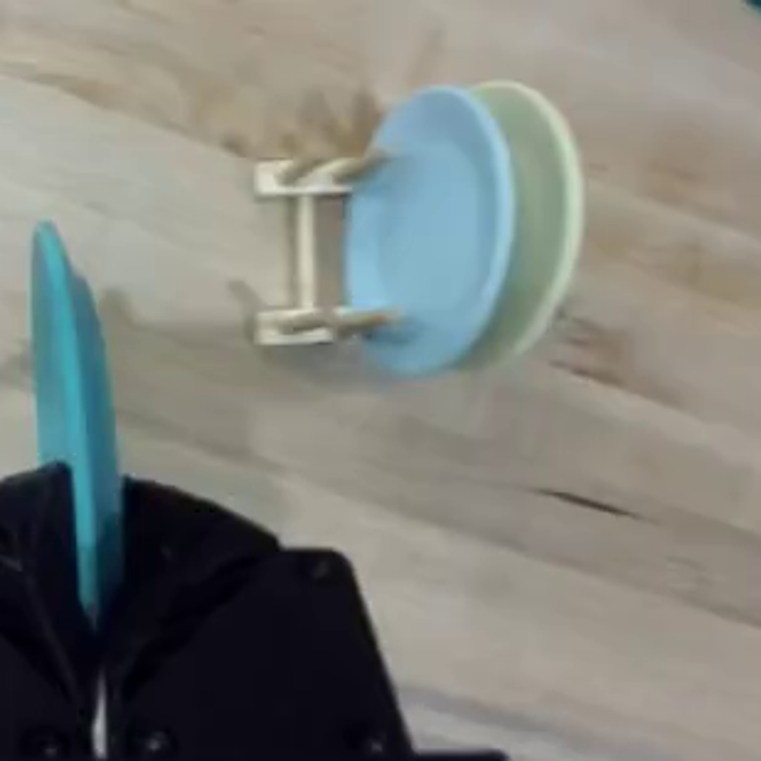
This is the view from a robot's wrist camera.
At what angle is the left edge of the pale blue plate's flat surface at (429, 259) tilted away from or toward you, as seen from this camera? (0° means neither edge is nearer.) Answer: 57° away from me
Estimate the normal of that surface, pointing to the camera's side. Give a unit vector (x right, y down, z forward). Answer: x=-0.86, y=-0.06, z=-0.51
